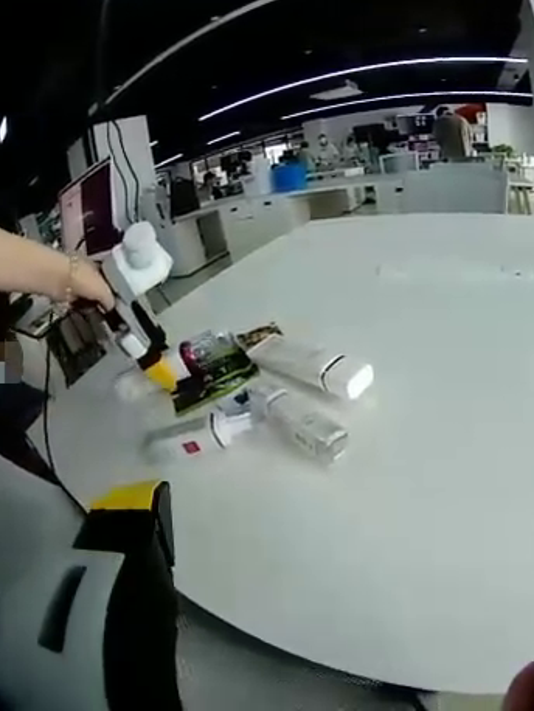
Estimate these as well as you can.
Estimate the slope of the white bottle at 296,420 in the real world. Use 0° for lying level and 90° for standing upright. 2 deg
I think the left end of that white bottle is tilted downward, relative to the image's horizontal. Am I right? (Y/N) N
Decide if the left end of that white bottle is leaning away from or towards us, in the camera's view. Away
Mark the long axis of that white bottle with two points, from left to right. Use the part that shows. 251,387 and 343,452
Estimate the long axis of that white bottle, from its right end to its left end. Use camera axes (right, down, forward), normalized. (-0.51, -0.28, 0.81)
